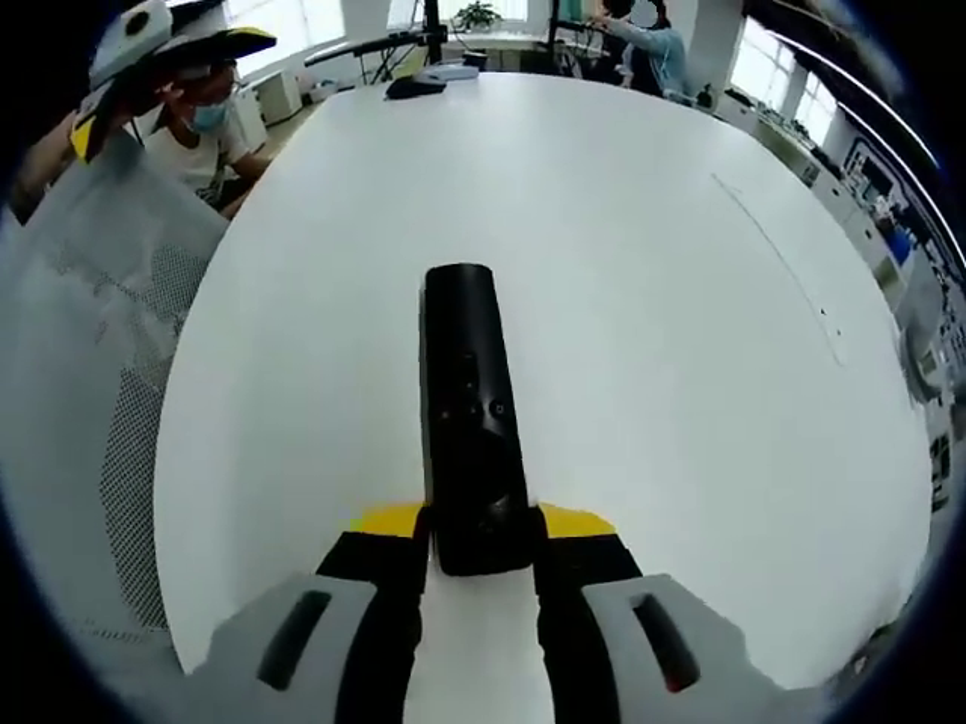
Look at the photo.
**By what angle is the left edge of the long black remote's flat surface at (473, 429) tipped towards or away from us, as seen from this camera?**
2 deg away from us

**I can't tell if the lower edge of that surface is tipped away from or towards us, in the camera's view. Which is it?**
Towards us

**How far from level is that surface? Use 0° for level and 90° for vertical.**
3 deg

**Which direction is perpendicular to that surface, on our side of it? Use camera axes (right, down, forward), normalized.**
[0.00, -0.40, -0.91]

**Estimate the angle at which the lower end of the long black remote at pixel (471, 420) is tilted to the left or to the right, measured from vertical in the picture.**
7 deg to the right

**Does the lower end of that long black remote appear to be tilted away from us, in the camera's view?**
No

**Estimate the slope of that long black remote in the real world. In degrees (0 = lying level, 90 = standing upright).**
2 deg

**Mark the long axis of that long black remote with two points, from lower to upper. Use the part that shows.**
(491, 573) and (454, 264)

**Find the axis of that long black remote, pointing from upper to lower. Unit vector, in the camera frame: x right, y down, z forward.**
[0.12, 0.90, -0.41]

